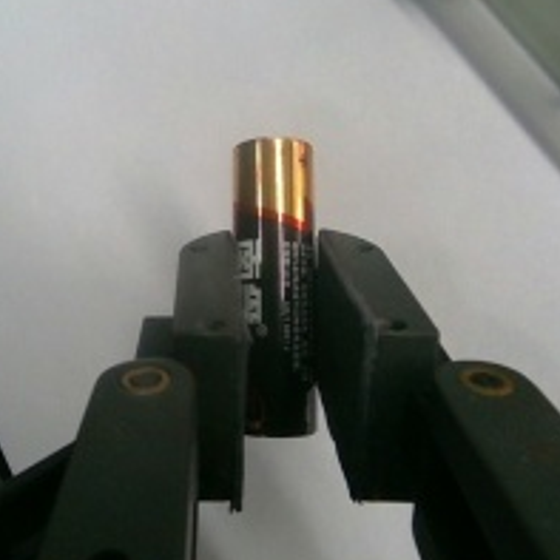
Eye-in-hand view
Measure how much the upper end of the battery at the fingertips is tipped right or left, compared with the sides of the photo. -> 2 deg left
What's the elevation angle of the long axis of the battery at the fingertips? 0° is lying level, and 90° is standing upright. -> 12 deg
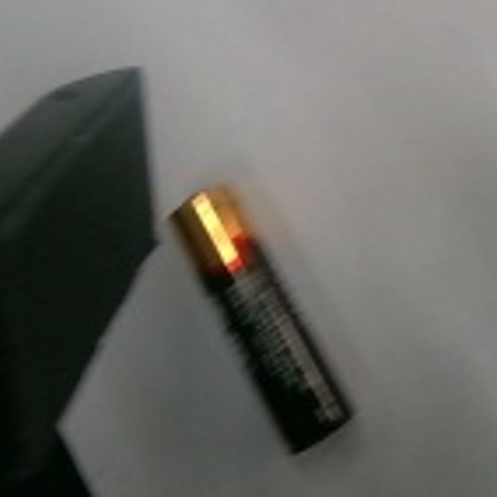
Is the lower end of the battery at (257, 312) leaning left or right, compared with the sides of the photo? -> right
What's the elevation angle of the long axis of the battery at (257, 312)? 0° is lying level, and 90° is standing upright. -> 0 deg
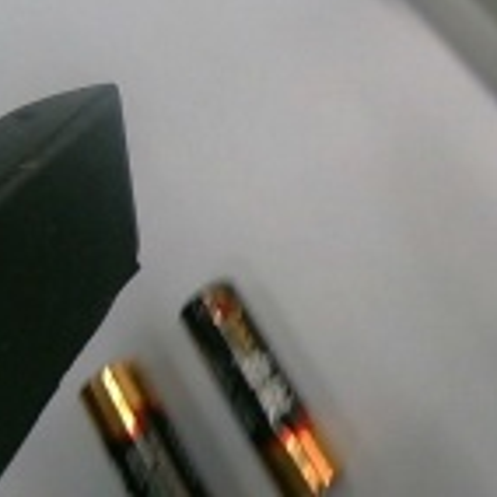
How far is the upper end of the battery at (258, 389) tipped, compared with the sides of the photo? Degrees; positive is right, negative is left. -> -31
